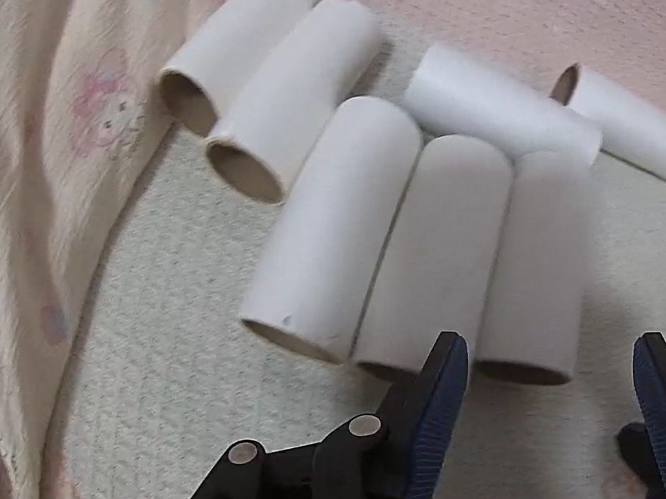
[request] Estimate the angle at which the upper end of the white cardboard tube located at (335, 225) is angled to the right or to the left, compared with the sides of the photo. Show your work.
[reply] Ends: upper (394, 105); lower (289, 349)
Result: 23 degrees to the right.
